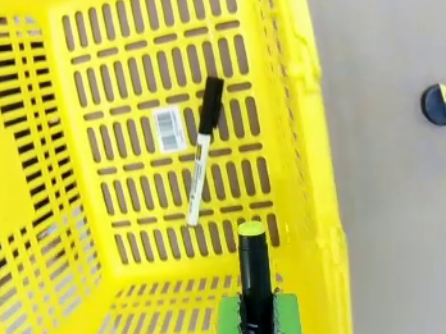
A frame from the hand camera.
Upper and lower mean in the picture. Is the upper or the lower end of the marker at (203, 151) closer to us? upper
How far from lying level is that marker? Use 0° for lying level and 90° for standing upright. 2 degrees
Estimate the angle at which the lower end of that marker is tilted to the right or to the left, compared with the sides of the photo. 10 degrees left
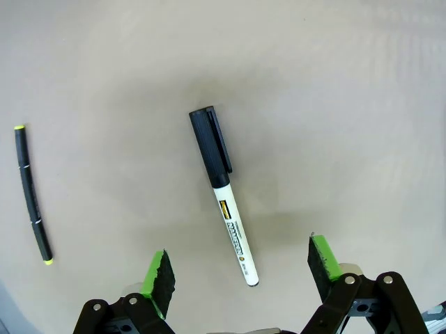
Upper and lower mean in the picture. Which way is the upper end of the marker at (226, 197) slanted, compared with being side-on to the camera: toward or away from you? toward
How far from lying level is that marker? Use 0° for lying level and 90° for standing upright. 3 degrees
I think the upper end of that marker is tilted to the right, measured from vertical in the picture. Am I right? no
